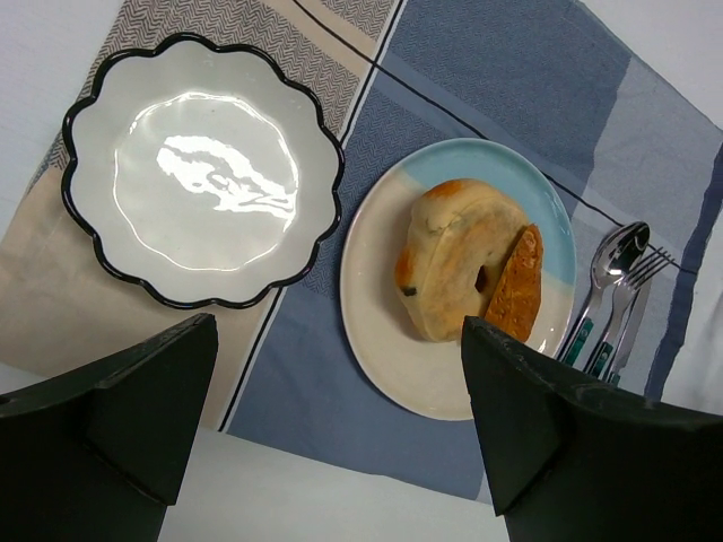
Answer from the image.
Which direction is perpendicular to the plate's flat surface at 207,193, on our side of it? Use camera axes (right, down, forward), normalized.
[0.39, 0.07, -0.92]
